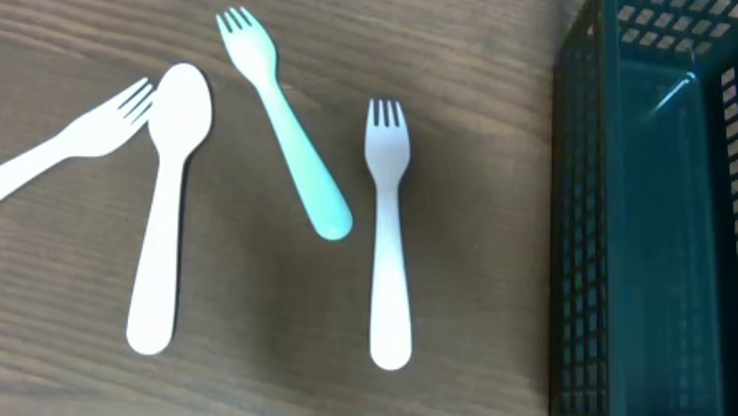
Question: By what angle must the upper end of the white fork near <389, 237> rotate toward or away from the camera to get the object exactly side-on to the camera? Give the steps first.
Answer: Ends: upper <384, 100>; lower <393, 370>
Axis, lower to upper (right, down, forward): (-0.02, -0.94, 0.34)
Result: turn it 18° toward the camera

